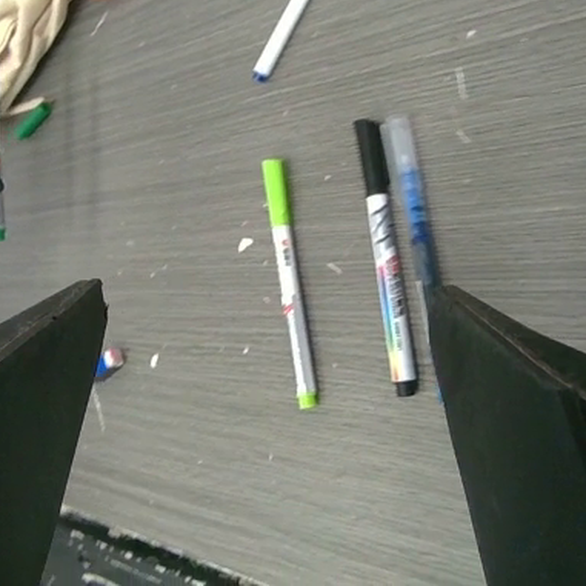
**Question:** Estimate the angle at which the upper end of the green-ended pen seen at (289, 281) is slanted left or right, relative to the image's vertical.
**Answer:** 9 degrees left

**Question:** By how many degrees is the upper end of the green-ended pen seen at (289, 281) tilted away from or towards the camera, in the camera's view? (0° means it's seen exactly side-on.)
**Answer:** 7 degrees away from the camera

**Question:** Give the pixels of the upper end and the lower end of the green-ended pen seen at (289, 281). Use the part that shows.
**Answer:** (270, 159) and (309, 408)

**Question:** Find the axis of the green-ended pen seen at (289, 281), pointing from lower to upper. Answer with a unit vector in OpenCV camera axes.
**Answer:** (-0.16, -0.98, 0.09)

